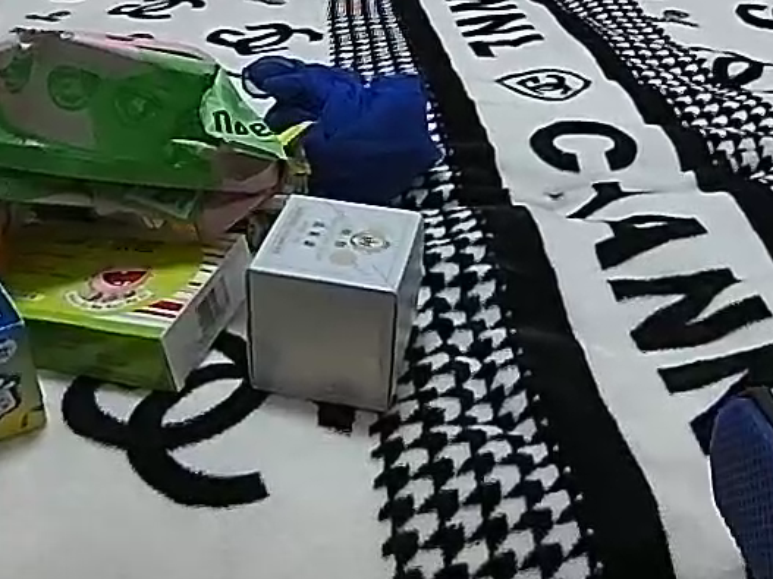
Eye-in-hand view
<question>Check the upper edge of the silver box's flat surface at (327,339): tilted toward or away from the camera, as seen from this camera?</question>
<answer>Toward</answer>
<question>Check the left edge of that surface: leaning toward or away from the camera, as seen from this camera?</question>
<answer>Away</answer>
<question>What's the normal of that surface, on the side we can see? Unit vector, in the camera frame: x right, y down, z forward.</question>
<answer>(-0.18, 0.50, -0.85)</answer>
